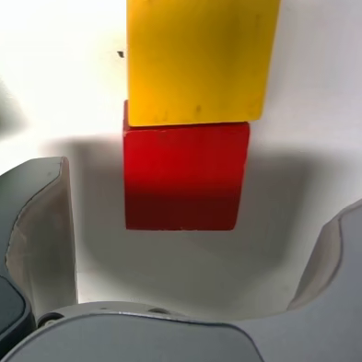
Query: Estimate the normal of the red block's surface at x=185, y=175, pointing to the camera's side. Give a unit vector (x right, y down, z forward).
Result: [0.13, 0.44, -0.89]
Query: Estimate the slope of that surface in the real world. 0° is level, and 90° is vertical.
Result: 1°
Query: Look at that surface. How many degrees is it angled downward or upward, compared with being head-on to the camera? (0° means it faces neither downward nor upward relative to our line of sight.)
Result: down by 26°
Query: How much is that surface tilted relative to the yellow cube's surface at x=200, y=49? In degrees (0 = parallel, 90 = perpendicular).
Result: 3°
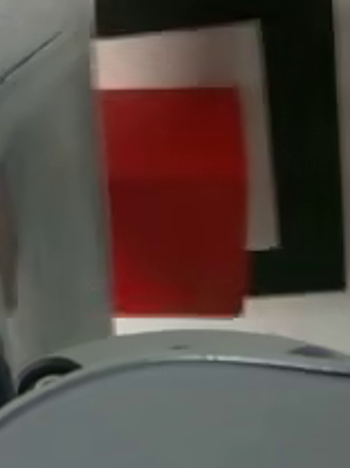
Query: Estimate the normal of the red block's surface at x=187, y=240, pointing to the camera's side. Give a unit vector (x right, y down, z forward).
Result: [0.05, 0.44, -0.90]
